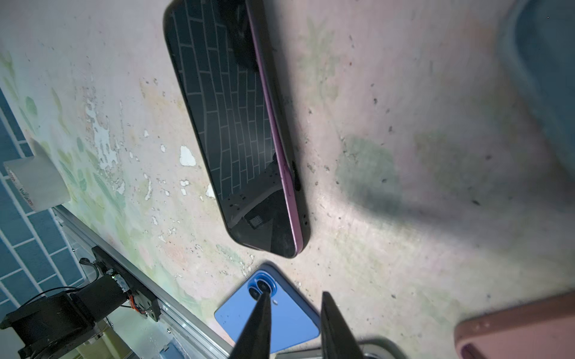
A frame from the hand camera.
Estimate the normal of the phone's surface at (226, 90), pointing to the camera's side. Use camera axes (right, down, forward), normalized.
(-0.06, 0.37, -0.93)
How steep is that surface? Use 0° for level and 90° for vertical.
26°.
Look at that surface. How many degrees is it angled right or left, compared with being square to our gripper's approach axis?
Left by 3°.
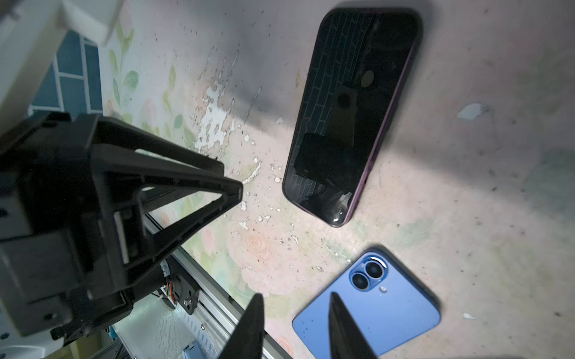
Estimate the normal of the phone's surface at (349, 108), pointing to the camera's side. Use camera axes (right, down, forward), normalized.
(-0.58, 0.14, -0.81)
